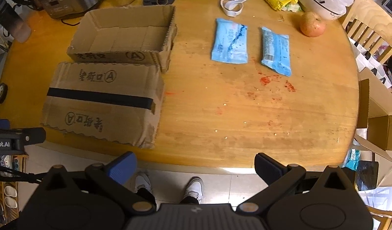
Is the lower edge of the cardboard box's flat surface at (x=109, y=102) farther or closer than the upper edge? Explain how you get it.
Normal (right, down, forward): (0.02, -0.25, -0.97)
Result: closer
